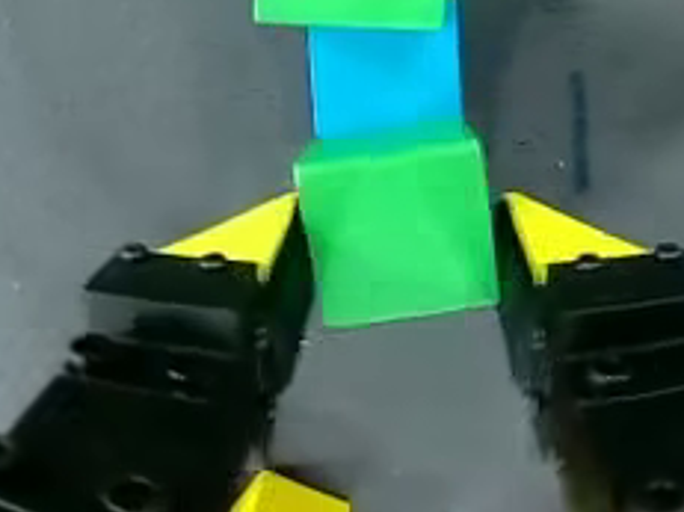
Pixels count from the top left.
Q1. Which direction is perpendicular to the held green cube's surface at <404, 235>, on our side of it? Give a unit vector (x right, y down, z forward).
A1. (-0.09, 0.31, -0.95)

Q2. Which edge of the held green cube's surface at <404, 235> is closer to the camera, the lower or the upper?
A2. upper

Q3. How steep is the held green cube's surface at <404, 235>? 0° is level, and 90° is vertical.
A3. 4 deg

